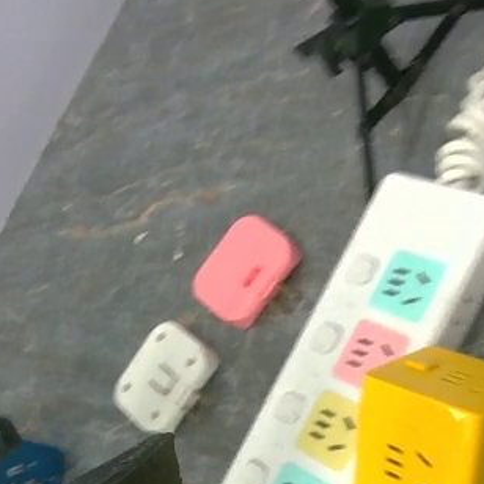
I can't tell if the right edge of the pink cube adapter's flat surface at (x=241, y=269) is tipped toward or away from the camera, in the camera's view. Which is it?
Toward
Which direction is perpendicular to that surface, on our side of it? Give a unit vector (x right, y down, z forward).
x=-0.57, y=-0.41, z=-0.71
